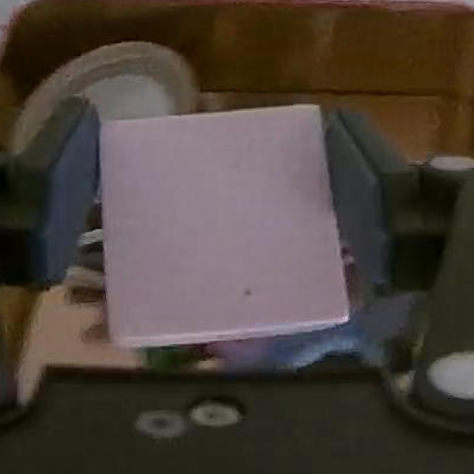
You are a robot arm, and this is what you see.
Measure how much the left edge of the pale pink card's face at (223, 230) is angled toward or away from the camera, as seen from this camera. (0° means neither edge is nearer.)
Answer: away by 5 degrees
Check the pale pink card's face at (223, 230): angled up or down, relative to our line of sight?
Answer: up
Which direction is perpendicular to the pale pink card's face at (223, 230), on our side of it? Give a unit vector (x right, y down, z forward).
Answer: (-0.07, -0.26, -0.96)
